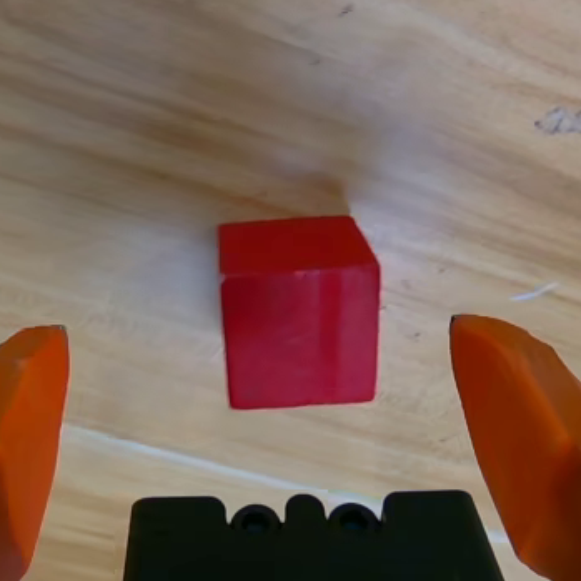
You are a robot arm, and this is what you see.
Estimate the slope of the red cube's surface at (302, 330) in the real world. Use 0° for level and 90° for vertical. 2°.
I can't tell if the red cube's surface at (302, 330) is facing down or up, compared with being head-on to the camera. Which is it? Down.
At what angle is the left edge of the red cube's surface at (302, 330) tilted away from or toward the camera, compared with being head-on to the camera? Toward the camera by 10°.
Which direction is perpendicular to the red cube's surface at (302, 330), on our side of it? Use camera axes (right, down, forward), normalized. (0.14, 0.41, -0.90)
